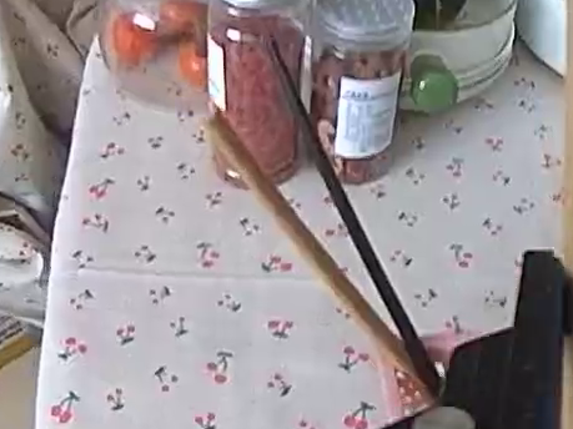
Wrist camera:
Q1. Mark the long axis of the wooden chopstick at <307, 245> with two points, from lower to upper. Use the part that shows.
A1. <412, 370> and <210, 115>

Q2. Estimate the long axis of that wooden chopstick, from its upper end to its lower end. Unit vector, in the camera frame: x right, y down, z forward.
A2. x=0.55, y=0.70, z=0.46

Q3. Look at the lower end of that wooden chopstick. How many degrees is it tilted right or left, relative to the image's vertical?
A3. right by 38 deg

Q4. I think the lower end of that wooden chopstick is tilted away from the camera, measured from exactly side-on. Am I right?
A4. yes

